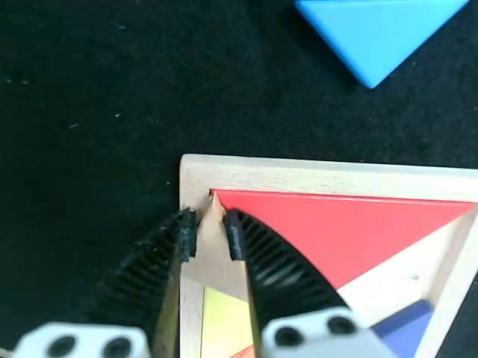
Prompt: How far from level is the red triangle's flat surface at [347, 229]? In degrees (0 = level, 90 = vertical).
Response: 1 degree.

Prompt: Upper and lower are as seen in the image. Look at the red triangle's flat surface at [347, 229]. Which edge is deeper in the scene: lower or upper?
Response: Lower.

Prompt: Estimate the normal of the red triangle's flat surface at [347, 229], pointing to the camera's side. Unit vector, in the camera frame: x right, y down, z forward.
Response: [0.03, 0.46, -0.89]

